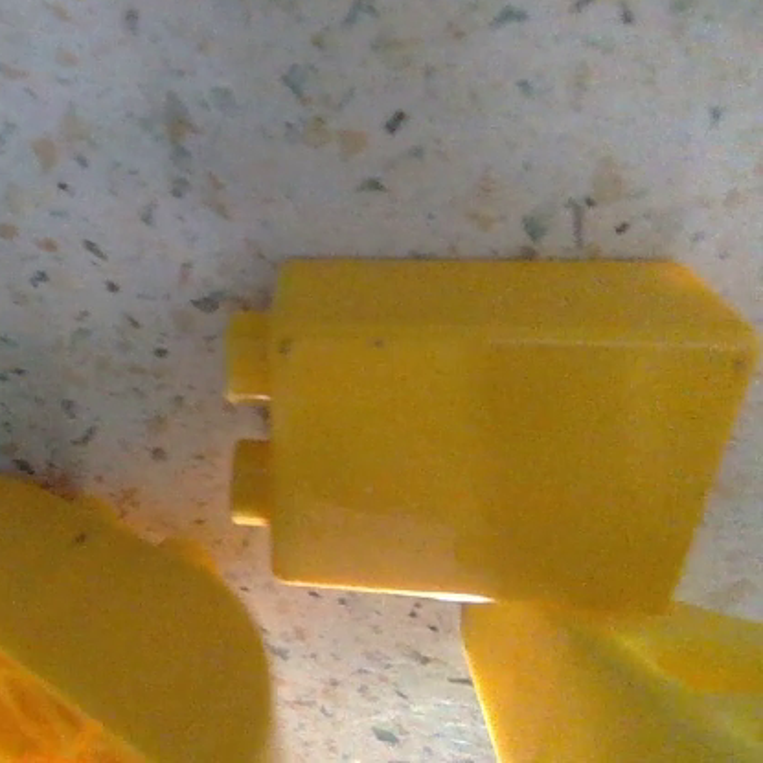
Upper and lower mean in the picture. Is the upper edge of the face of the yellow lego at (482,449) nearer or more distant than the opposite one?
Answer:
nearer
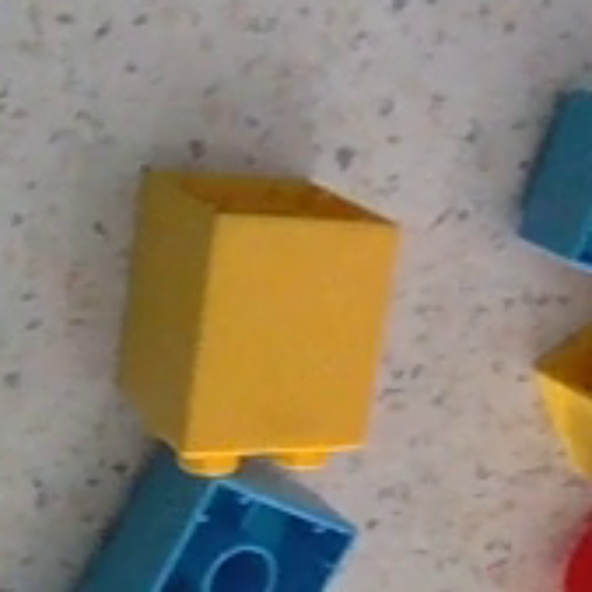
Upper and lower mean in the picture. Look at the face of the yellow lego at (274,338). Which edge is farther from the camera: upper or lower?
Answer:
lower
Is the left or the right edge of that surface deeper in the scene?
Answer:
right
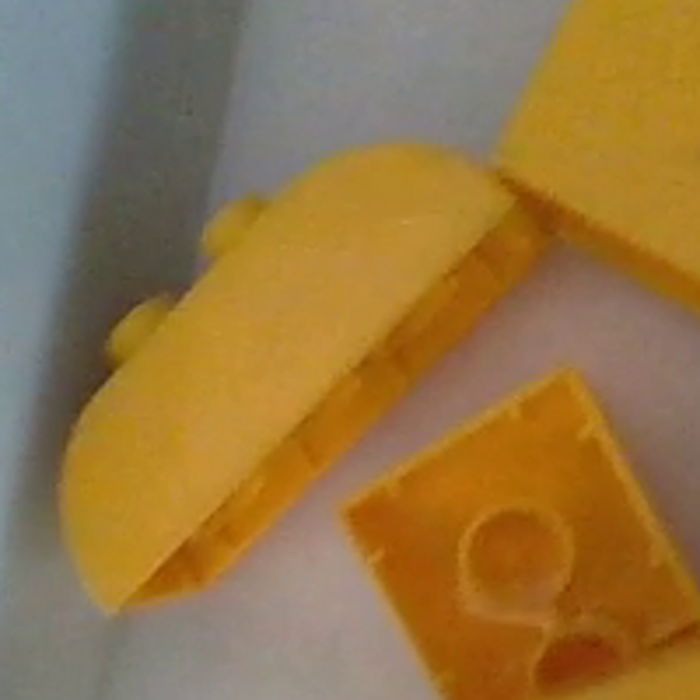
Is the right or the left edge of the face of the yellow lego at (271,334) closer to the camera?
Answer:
right
